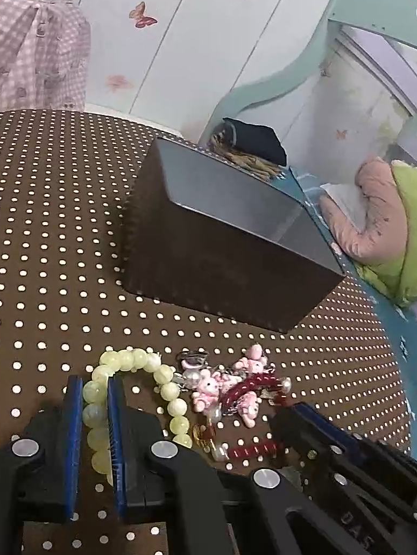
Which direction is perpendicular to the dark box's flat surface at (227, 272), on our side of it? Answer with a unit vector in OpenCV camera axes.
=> [0.16, 0.72, -0.68]
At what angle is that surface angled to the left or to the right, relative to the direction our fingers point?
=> left by 5°
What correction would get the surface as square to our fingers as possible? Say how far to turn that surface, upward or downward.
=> turn it up by 35°
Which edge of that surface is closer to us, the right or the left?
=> left
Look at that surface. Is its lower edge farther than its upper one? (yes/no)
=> yes
